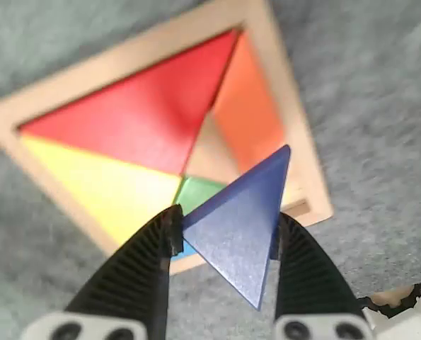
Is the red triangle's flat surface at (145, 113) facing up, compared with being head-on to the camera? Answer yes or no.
No
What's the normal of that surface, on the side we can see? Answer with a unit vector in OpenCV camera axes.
(0.02, 0.60, -0.80)
